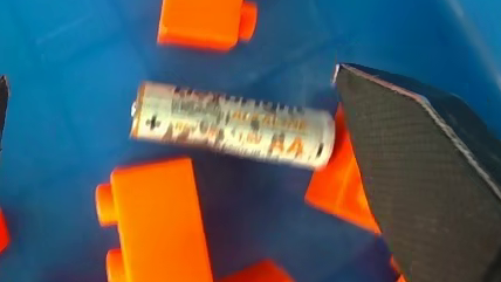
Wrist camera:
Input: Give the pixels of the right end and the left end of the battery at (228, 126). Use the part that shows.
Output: (334, 147) and (131, 107)
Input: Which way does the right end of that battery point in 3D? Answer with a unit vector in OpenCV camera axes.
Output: x=0.96, y=0.18, z=0.23
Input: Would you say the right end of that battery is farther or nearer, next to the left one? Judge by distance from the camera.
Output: Farther.
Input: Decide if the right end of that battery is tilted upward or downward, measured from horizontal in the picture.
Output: Down.
